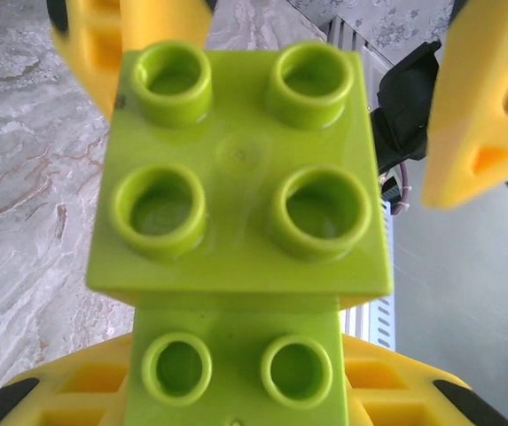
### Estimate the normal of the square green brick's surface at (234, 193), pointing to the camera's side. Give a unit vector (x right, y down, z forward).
[0.06, -0.35, -0.94]

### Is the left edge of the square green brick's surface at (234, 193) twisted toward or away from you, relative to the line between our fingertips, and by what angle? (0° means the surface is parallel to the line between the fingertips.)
1° toward me

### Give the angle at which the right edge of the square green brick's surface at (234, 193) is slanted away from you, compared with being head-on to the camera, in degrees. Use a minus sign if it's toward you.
1

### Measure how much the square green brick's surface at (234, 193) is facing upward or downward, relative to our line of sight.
23° upward

